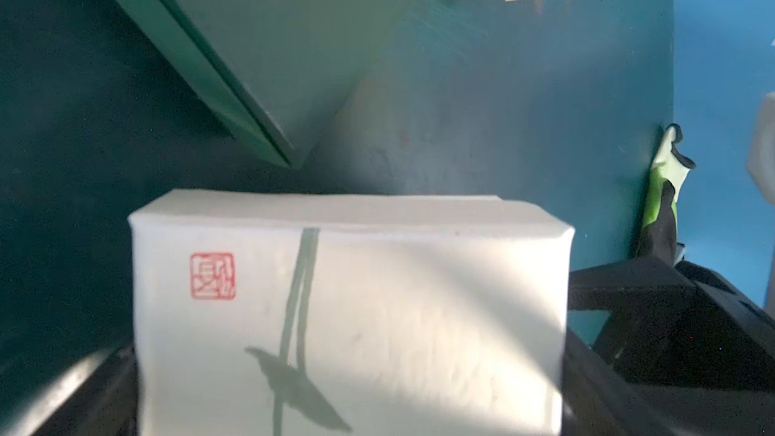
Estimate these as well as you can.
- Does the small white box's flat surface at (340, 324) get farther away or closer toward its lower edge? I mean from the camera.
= farther away
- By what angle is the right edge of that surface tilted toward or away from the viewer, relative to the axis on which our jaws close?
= 2° away
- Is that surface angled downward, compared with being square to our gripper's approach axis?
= no
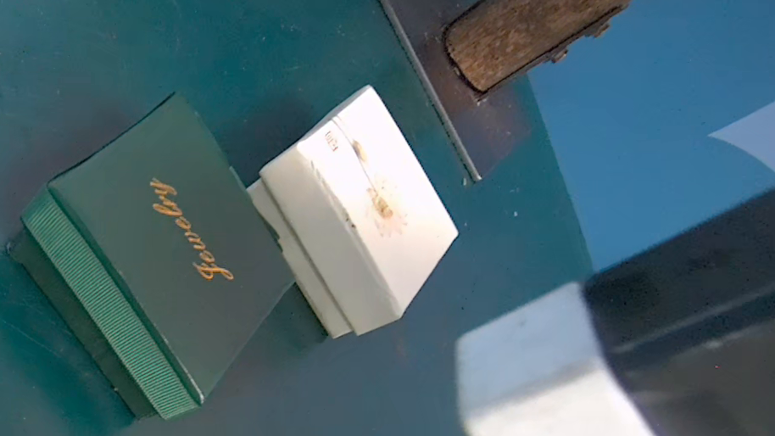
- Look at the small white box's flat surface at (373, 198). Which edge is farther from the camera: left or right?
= right
